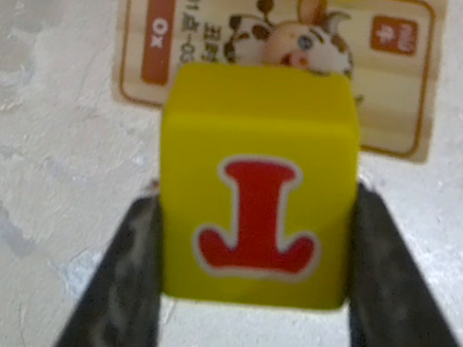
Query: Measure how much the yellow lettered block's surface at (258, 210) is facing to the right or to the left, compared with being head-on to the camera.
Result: to the left by 4 degrees
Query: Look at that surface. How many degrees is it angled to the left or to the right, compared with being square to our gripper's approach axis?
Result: to the left by 4 degrees
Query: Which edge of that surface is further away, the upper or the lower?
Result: the lower edge
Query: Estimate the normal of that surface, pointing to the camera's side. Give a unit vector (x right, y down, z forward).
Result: [-0.10, 0.52, -0.85]
